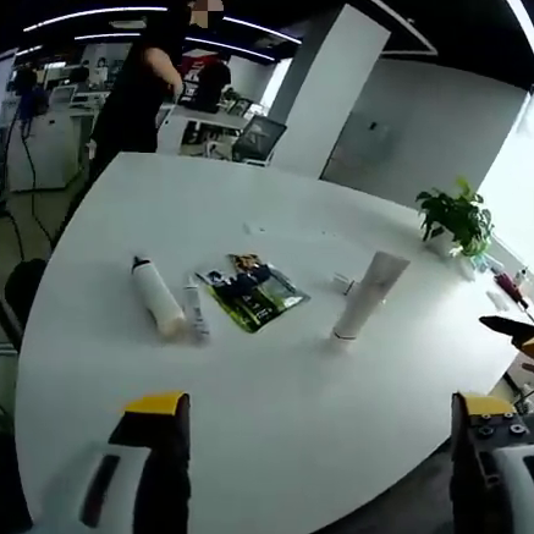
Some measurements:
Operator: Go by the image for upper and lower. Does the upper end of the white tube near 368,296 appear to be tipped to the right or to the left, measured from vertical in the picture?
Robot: right
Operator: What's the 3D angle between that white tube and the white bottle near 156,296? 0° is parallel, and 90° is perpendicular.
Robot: 87 deg
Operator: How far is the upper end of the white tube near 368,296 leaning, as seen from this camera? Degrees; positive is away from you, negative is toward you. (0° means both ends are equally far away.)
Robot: -29
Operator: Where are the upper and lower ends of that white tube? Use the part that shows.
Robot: 396,252 and 339,339
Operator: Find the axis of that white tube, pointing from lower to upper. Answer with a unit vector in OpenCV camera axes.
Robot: x=0.29, y=-0.80, z=-0.53
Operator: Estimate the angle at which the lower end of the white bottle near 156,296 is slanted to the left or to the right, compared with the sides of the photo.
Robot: 29 deg right
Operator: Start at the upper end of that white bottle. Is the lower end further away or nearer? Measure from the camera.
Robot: nearer
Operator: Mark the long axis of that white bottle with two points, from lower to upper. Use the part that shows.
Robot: 179,334 and 136,256
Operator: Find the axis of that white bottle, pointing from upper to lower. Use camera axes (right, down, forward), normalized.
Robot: x=0.63, y=0.62, z=-0.48
